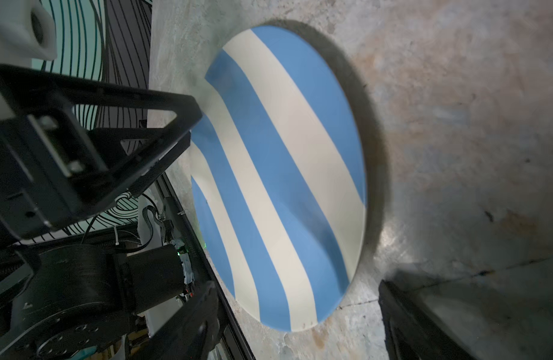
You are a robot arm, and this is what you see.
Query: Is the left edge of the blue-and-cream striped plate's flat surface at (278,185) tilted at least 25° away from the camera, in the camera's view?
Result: yes
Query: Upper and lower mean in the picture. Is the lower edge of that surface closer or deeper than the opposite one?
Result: deeper
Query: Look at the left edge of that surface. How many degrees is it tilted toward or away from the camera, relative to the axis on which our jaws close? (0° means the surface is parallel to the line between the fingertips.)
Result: away by 42°
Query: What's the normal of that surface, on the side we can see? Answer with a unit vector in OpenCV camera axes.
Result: x=-0.73, y=0.11, z=-0.67
